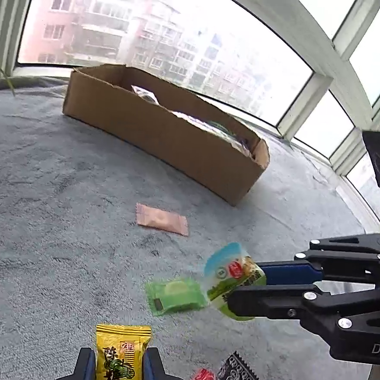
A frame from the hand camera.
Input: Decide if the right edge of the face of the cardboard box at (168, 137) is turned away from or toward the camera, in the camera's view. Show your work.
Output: Normal (right, down, forward): (-0.26, 0.49, -0.83)
Result: Toward
